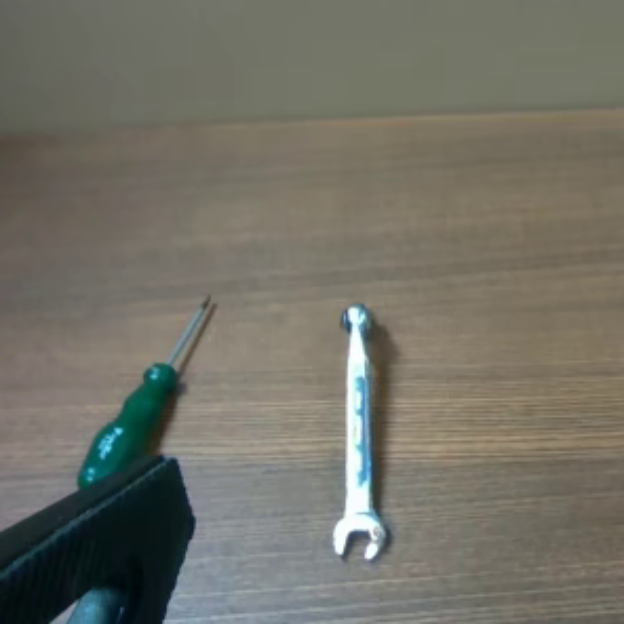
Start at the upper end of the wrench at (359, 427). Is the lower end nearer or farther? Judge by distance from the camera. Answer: nearer
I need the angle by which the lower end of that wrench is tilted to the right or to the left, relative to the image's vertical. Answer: 0 degrees
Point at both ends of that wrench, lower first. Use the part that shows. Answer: (358, 560) and (360, 304)
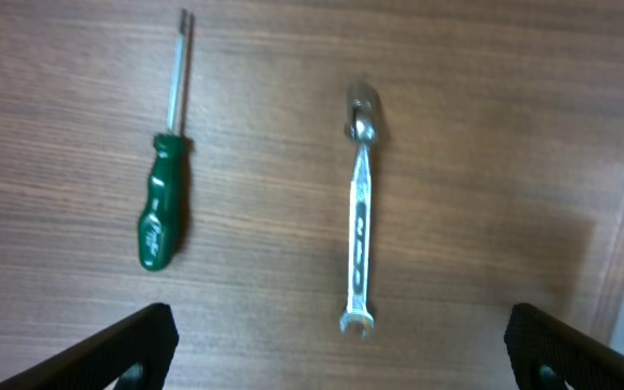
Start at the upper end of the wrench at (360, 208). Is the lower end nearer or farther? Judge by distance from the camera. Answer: farther
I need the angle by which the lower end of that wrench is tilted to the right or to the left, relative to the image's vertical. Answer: to the left by 2 degrees
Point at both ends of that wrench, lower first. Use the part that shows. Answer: (355, 337) and (365, 82)
